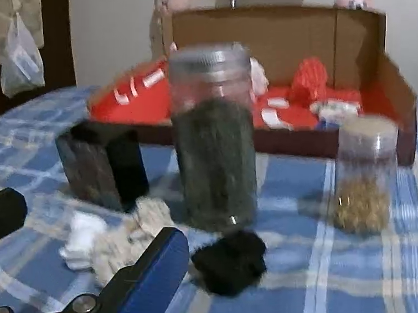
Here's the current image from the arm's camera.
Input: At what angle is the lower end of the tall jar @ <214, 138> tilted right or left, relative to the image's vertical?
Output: right by 4 deg
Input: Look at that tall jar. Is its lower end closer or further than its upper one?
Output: further
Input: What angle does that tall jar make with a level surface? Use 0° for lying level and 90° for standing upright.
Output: 89 deg
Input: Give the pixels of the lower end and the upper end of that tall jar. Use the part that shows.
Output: <224, 231> and <209, 45>
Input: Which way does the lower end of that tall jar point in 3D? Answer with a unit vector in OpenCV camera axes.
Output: (0.08, 0.90, 0.44)
